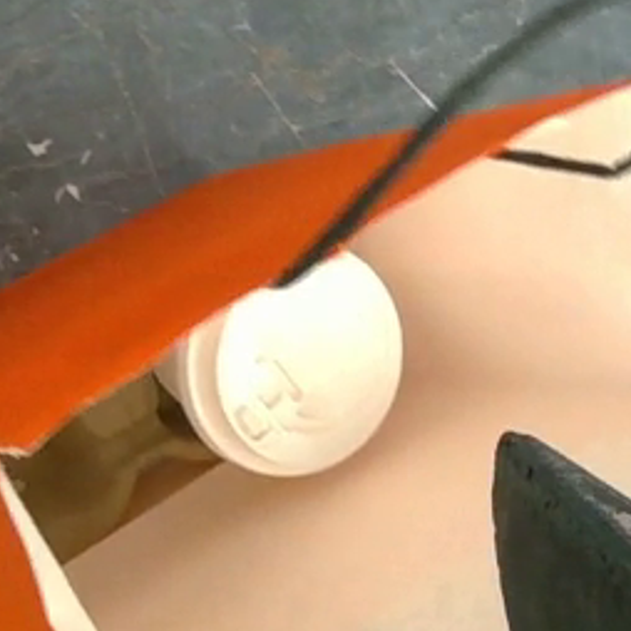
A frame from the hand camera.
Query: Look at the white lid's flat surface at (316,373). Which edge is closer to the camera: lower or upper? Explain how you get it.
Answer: Normal (right, down, forward): (0.49, 0.11, -0.86)
Result: Upper.
